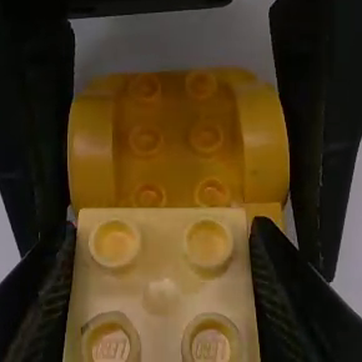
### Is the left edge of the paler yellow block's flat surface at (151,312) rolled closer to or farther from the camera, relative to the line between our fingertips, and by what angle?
0°

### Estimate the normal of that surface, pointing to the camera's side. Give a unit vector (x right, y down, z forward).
[0.02, -0.29, -0.96]

